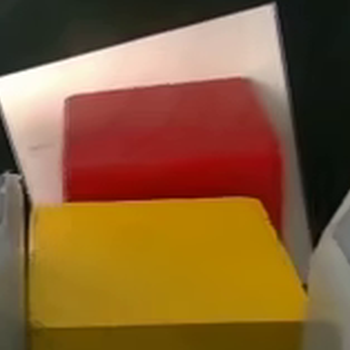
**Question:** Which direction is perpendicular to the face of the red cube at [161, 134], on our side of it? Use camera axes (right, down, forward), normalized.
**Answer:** (-0.05, -0.91, -0.42)

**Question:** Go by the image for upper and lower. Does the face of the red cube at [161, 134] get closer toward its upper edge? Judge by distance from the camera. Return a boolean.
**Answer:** false

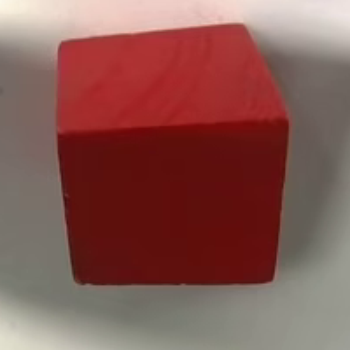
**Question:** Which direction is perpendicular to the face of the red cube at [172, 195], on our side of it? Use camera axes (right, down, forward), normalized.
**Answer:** (0.12, 0.57, -0.81)

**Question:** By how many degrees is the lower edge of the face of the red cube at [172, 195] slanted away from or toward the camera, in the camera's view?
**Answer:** away by 36°

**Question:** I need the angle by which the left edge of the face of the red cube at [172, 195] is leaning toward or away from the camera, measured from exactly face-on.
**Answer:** toward by 8°

